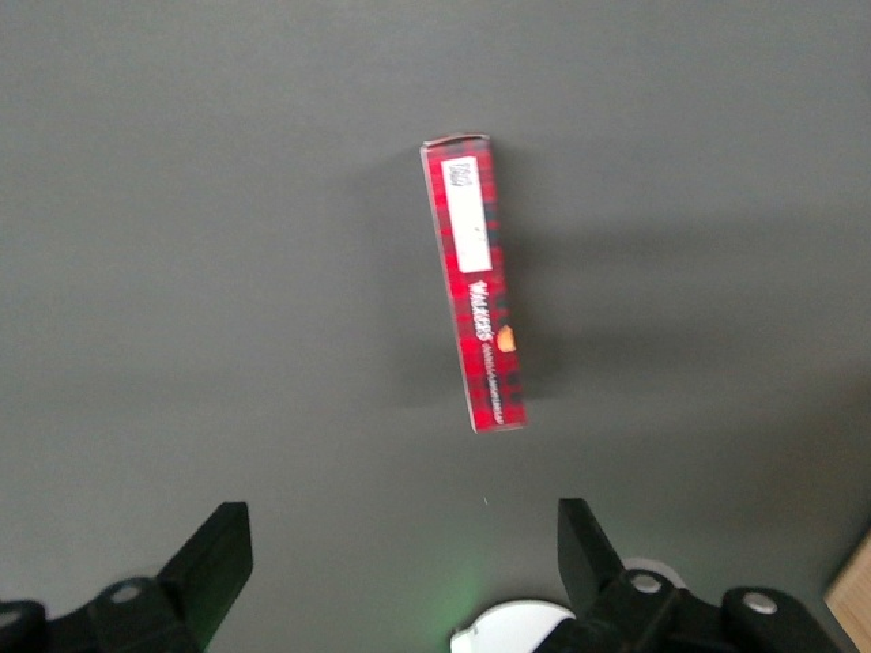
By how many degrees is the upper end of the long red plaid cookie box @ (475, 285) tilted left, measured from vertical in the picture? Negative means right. 9
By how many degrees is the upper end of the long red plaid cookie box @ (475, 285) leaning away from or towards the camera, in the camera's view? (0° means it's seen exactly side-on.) towards the camera by 23°
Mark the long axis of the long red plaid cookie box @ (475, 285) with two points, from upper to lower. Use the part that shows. (451, 135) and (498, 430)
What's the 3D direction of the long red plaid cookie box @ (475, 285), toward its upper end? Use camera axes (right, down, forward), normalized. x=-0.18, y=-0.89, z=-0.42
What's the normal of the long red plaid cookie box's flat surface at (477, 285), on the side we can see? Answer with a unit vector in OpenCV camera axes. x=-0.02, y=0.42, z=-0.91
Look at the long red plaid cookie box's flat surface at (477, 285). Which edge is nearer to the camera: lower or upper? the upper edge
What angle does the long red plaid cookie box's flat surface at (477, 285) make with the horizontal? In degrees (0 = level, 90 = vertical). 4°
